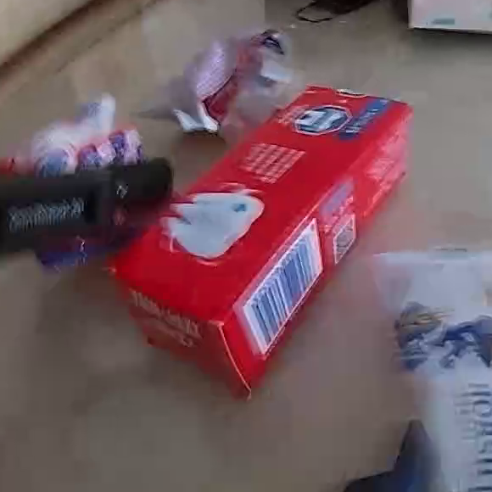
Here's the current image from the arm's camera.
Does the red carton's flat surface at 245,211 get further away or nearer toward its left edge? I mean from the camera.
further away
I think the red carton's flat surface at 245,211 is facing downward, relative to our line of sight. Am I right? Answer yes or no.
no
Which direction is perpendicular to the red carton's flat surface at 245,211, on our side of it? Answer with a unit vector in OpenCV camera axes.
x=-0.26, y=-0.69, z=-0.67
